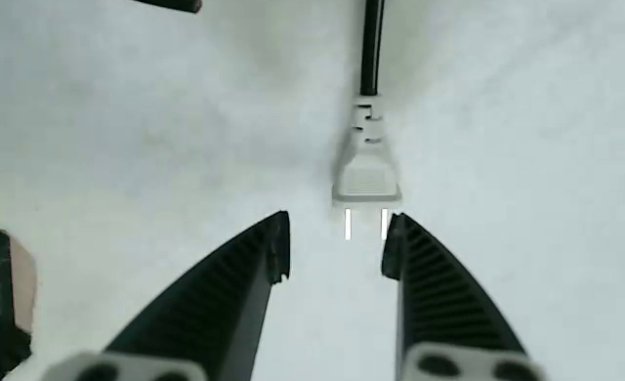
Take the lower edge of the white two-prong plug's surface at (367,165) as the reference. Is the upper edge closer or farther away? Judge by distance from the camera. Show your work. Normal (right, down, forward): (-0.02, 0.42, -0.91)
Result: closer
